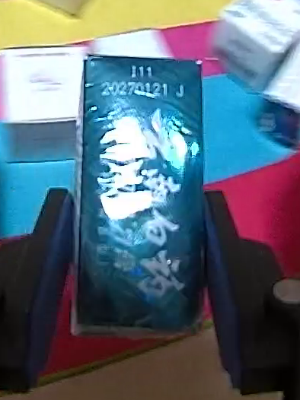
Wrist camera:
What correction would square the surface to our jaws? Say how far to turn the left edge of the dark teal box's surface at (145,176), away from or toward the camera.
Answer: turn it away from the camera by 4°
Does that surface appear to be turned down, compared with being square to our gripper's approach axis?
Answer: nope
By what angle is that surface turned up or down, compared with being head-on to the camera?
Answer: up by 9°
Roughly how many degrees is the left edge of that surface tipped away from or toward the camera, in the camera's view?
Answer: toward by 6°
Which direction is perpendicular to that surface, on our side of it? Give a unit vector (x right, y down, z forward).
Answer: [0.11, -0.11, -0.99]
